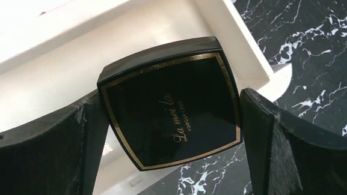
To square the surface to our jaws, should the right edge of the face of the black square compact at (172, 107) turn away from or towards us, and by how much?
Turn it towards us by 3 degrees
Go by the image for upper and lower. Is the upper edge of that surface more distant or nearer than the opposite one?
Nearer
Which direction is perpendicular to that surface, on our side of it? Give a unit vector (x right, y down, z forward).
x=0.02, y=0.54, z=-0.84
